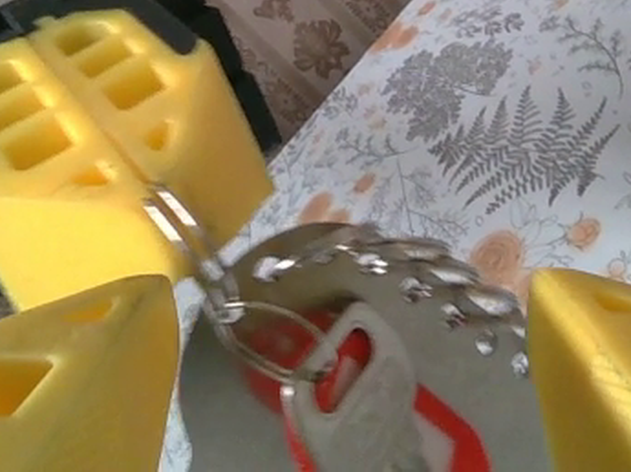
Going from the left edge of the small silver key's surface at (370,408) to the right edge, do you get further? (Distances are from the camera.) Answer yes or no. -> yes
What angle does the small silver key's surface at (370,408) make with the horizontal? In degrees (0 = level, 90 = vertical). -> 85 degrees
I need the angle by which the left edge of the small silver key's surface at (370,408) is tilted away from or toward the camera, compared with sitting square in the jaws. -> 32 degrees toward the camera
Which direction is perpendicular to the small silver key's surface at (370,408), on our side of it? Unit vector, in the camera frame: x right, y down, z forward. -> x=0.49, y=-0.03, z=-0.87
